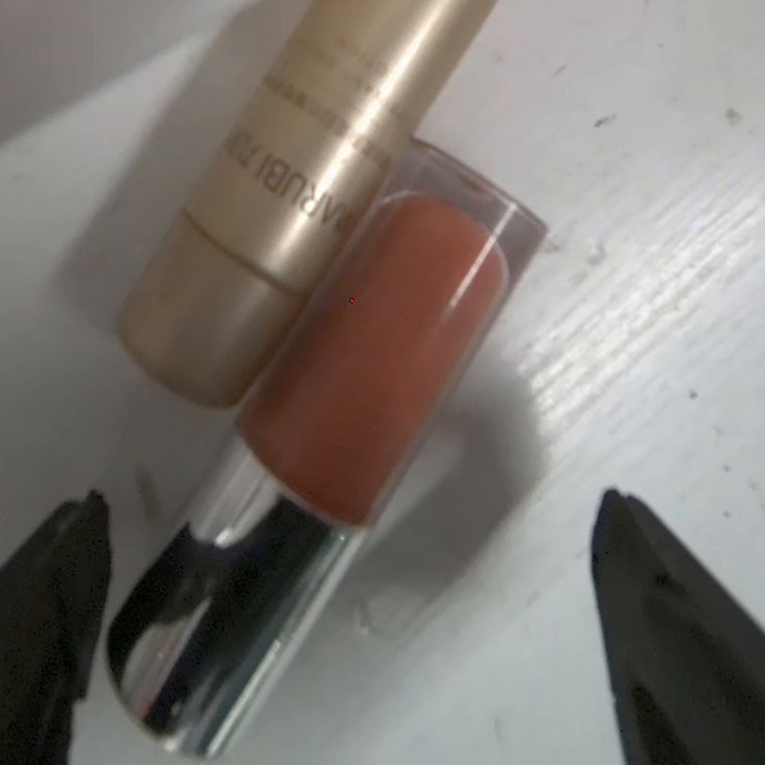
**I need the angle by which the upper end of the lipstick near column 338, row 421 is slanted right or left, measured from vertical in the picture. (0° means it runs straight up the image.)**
30° right

